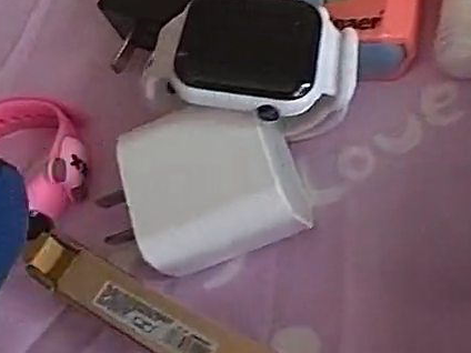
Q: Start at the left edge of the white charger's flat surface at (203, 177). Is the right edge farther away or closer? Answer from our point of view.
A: closer
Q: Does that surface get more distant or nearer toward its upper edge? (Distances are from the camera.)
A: more distant
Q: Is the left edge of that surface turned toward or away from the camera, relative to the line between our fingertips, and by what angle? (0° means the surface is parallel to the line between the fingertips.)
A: 17° away
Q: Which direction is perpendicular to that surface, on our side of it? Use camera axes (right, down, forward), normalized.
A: x=-0.37, y=-0.20, z=-0.90
